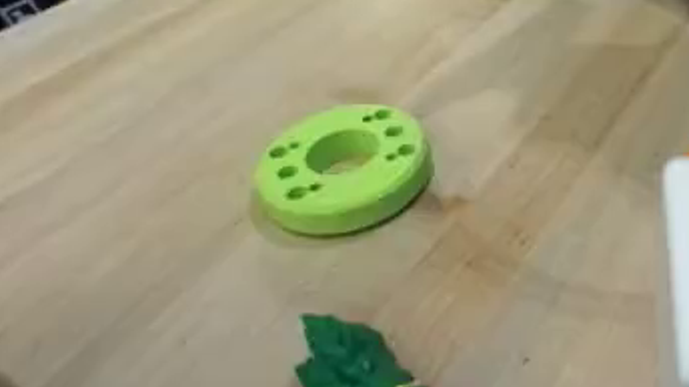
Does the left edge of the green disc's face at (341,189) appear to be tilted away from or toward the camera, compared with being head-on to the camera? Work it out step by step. Normal (right, down, forward): (-0.24, -0.71, -0.66)
Result: away
